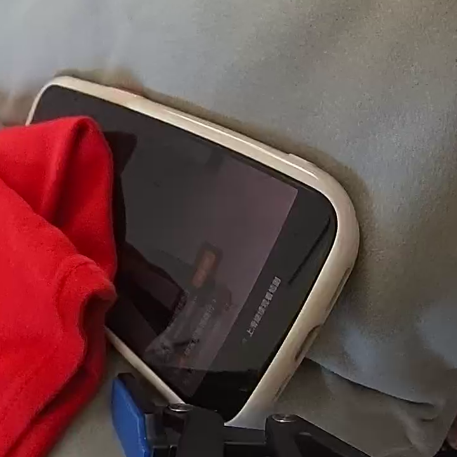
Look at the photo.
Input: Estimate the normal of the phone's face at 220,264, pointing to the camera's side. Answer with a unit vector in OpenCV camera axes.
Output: x=-0.55, y=-0.14, z=-0.82
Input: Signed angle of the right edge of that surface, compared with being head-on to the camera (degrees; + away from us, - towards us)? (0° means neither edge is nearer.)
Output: -34
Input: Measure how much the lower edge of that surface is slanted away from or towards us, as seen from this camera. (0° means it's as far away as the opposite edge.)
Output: Towards by 6°
